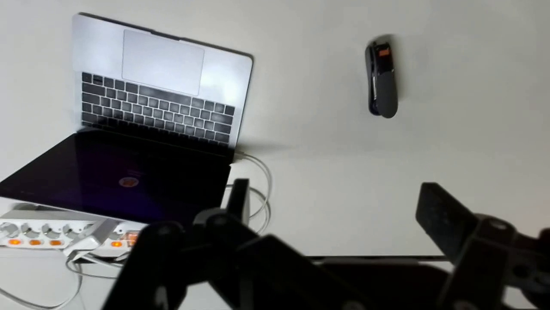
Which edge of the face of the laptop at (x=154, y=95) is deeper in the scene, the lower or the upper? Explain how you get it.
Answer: Normal (right, down, forward): (0.01, 0.37, -0.93)
Result: The lower edge
